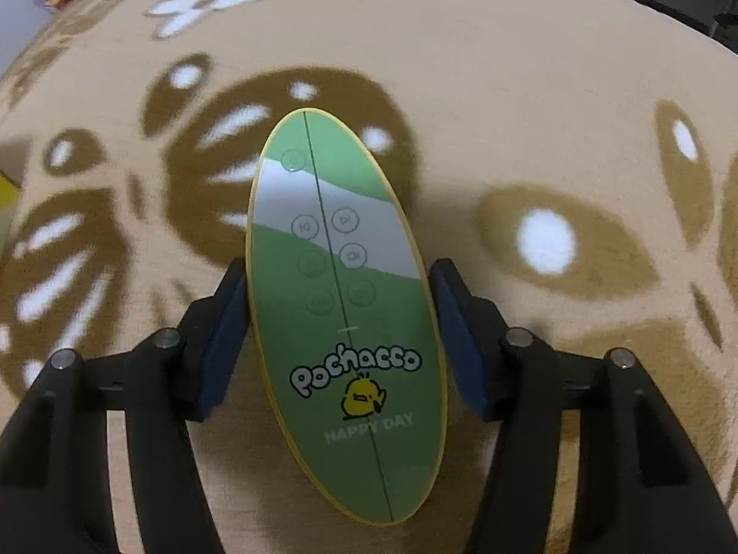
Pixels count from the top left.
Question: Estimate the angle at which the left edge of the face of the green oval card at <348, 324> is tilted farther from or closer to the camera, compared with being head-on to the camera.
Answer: Closer to the camera by 3 degrees.

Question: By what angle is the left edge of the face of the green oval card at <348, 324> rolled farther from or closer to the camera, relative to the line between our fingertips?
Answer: Closer to the camera by 2 degrees.

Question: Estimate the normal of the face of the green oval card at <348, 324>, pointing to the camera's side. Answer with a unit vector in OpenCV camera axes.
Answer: (0.10, -0.22, -0.97)

